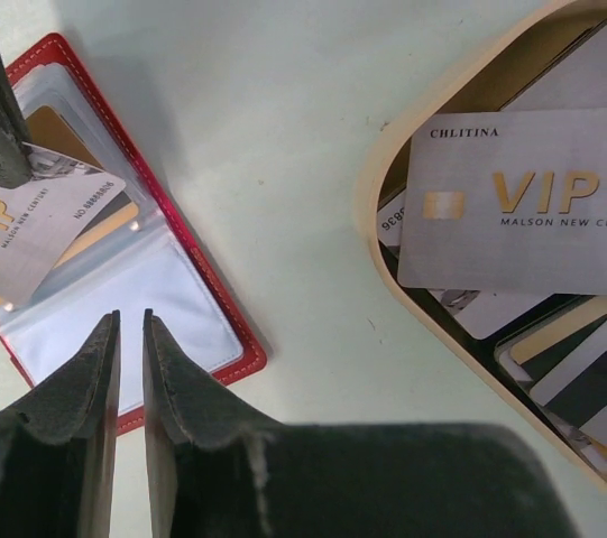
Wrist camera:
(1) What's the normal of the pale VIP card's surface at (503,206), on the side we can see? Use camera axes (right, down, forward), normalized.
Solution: x=0.08, y=0.23, z=-0.97
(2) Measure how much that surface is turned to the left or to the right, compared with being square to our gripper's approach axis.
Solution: left by 18 degrees
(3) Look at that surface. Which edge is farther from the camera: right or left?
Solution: right
